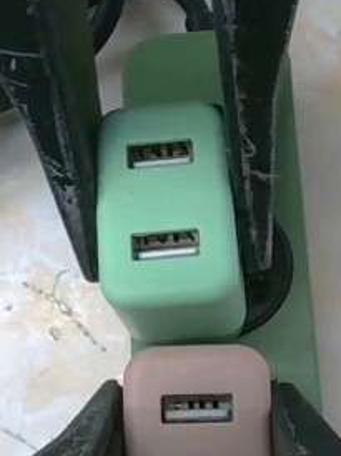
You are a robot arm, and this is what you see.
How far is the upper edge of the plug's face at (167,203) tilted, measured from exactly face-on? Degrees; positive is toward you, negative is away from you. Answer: -19
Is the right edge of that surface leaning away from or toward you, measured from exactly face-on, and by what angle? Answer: 6° toward
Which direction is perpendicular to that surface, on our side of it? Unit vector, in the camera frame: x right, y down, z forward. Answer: (-0.10, -0.29, -0.95)
